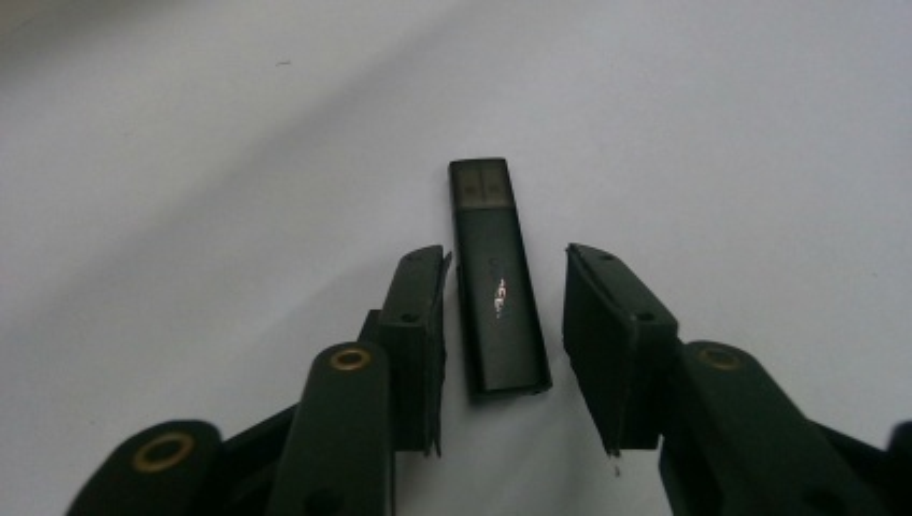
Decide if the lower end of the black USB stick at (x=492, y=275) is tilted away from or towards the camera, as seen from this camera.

towards

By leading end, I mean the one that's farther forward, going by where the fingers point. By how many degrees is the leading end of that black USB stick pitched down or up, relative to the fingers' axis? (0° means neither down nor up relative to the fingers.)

49° up

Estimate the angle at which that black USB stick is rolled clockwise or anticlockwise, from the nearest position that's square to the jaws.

7° anticlockwise

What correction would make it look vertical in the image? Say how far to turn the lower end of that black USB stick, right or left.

turn it 7° left

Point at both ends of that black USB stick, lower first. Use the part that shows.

(x=508, y=394) and (x=477, y=158)

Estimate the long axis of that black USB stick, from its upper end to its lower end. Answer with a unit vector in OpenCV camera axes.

x=0.09, y=0.91, z=-0.40

